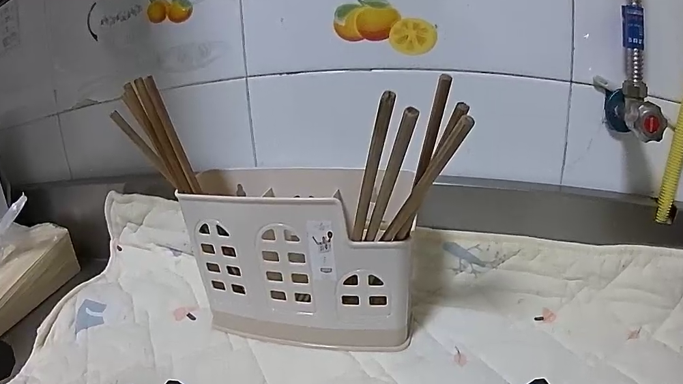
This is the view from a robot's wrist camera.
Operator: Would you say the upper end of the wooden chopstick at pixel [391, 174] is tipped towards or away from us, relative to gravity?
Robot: Towards.
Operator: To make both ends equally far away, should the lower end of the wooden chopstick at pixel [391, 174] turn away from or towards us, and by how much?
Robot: Turn it towards us by 50 deg.
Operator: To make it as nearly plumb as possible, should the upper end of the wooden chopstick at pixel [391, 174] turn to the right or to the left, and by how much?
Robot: Turn it left by 14 deg.
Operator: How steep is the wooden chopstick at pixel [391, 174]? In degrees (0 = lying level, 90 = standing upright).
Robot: 56 deg.
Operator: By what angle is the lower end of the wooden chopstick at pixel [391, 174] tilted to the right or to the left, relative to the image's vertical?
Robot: Left by 18 deg.
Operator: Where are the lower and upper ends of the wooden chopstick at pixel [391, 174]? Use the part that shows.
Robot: [369, 241] and [413, 107]
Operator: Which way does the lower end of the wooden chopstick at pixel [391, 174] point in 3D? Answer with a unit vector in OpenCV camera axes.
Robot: (-0.11, 0.60, 0.79)
